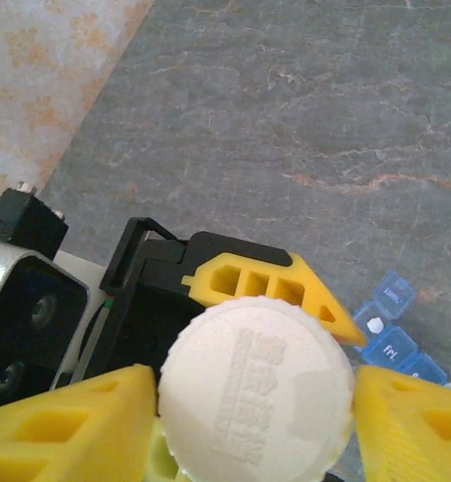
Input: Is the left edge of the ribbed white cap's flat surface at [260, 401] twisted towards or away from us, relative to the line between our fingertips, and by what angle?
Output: Away from us by 8 deg.
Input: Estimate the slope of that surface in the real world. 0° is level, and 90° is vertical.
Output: 19 deg.
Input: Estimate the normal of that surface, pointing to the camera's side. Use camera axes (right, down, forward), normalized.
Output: x=-0.21, y=-0.30, z=-0.93
